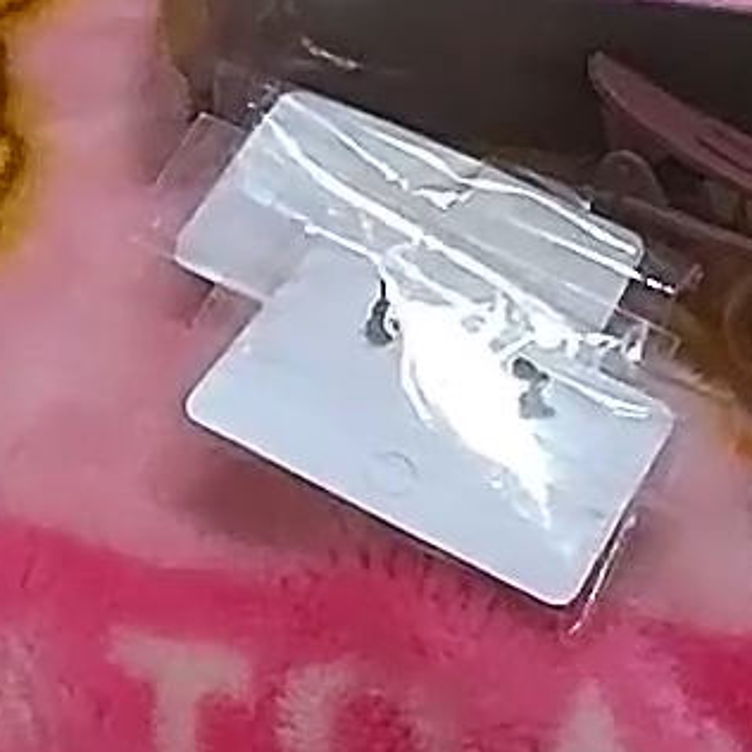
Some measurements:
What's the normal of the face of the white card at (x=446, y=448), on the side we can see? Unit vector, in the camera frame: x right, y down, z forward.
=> [0.03, -0.58, -0.82]
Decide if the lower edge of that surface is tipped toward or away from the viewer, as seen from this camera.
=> toward the viewer
